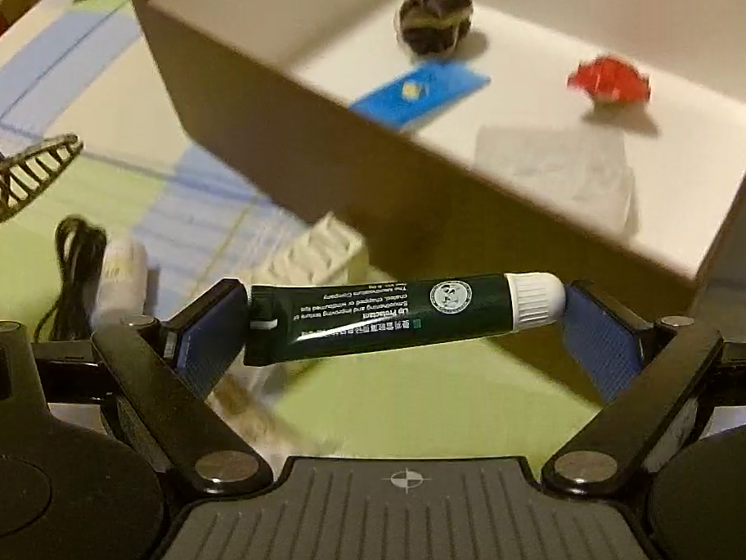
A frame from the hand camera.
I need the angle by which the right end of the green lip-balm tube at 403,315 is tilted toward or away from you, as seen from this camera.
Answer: 1° toward me
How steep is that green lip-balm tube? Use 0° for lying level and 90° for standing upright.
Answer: 2°
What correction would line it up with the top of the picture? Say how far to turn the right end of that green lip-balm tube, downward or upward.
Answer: turn it 6° downward
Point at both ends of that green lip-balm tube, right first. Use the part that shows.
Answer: 564,293 and 241,328
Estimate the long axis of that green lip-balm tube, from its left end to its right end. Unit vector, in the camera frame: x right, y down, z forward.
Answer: (0.99, -0.10, -0.05)
